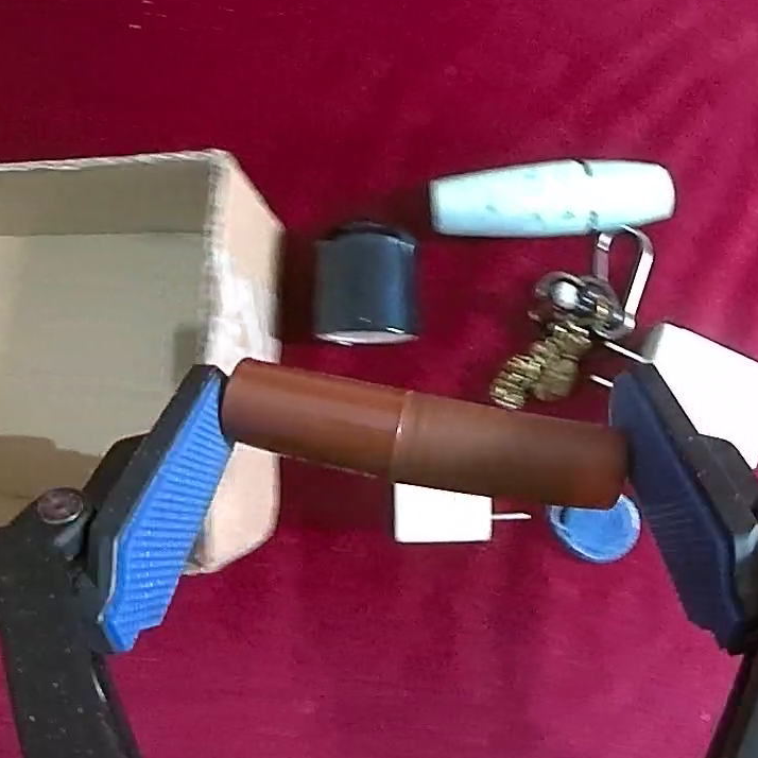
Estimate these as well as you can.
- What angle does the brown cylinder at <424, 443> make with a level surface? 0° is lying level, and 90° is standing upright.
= 2 deg
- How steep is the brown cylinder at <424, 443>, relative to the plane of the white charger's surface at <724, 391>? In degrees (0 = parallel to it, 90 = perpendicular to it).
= 0 deg
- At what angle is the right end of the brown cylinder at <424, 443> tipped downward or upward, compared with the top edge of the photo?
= 10 deg down
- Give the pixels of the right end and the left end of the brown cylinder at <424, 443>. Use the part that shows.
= <629, 472> and <222, 398>
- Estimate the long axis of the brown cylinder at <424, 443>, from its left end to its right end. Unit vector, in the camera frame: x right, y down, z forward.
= [0.97, 0.19, -0.13]
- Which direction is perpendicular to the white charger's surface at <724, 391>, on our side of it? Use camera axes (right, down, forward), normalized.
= [-0.11, -0.12, -0.99]
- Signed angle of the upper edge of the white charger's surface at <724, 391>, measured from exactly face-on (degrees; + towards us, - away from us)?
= -6
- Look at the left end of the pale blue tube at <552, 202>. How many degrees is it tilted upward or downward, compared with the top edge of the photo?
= 5 deg down
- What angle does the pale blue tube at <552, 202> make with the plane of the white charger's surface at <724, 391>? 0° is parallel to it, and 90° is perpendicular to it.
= 1 deg
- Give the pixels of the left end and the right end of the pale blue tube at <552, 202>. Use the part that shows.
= <429, 212> and <675, 192>
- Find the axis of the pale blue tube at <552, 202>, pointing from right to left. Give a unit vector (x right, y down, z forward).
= [-0.99, 0.06, 0.11]
